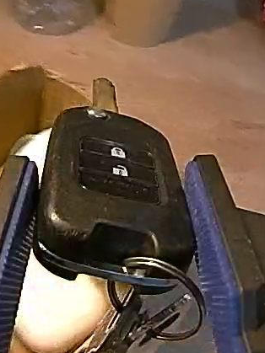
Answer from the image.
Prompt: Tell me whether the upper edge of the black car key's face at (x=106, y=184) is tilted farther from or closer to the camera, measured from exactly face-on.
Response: farther from the camera

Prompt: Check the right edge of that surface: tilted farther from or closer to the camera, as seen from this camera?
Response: farther from the camera

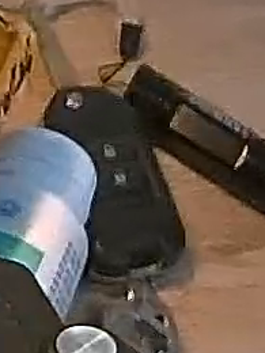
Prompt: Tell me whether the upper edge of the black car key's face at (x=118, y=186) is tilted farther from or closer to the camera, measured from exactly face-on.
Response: farther from the camera

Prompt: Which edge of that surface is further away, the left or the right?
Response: the right edge

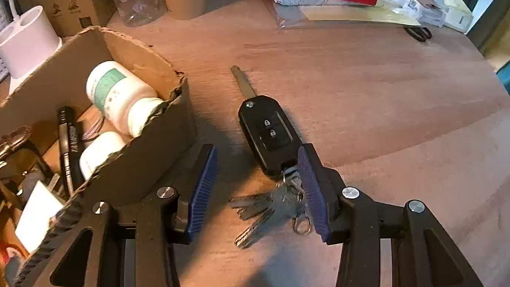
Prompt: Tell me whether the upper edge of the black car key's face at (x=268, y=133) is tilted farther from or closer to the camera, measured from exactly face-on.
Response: farther from the camera

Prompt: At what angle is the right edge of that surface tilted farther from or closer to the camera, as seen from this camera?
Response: 7° farther from the camera

